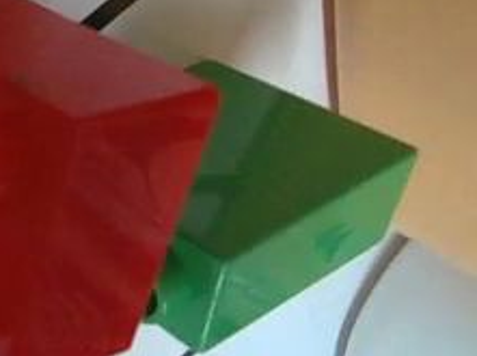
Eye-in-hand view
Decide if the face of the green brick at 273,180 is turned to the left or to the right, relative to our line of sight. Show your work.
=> Normal (right, down, forward): (0.24, -0.77, -0.59)
Result: to the right
